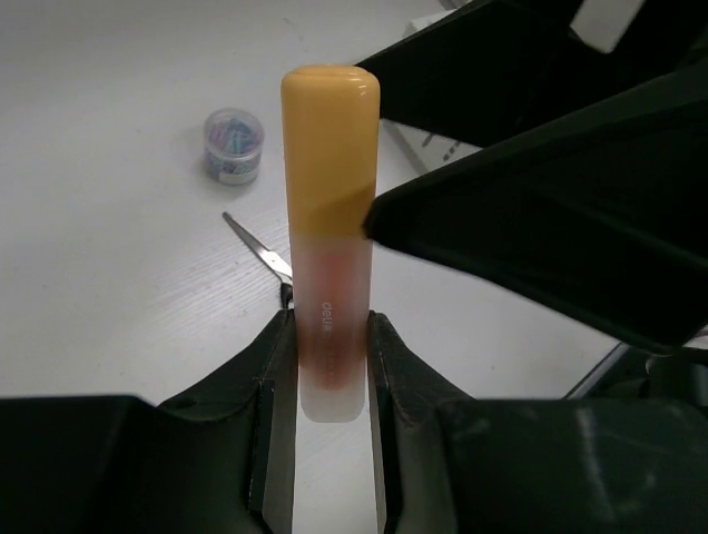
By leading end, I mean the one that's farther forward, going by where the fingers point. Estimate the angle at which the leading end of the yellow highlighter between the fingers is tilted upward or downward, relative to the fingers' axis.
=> up by 70 degrees
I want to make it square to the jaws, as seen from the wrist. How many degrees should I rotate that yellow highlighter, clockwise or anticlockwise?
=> turn it anticlockwise by 2 degrees
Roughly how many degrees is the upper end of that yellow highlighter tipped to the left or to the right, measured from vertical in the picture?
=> 0 degrees
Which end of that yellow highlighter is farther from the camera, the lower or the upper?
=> lower
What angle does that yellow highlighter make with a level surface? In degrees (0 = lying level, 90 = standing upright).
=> 50 degrees
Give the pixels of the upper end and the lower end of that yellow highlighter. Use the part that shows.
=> column 328, row 65 and column 331, row 421
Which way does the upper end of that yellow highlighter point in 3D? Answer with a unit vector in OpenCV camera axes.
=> [0.02, -0.86, -0.50]
